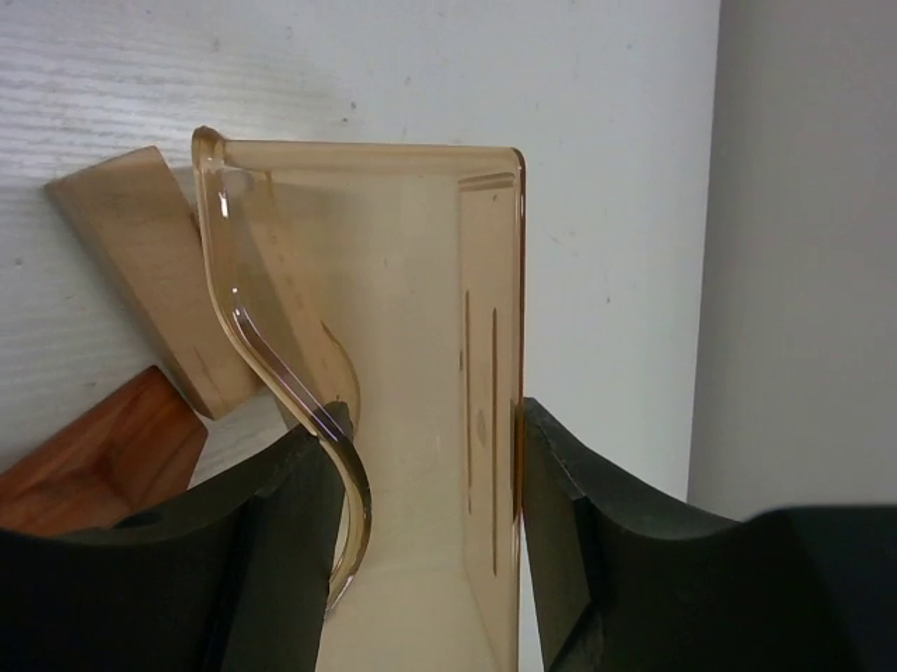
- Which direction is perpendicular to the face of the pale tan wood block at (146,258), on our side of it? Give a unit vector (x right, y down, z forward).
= (0.71, 0.07, -0.70)
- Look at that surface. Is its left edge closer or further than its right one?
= closer
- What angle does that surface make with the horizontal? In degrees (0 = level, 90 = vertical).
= 5 degrees
